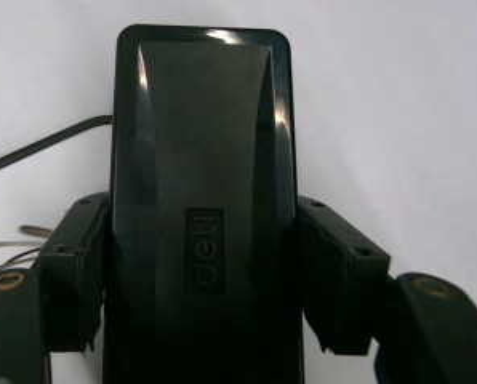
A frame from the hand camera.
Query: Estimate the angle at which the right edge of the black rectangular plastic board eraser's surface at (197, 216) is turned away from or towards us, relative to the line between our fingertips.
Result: 1° away
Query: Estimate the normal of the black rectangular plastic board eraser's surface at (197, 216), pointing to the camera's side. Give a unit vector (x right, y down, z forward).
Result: [0.24, -0.13, -0.96]
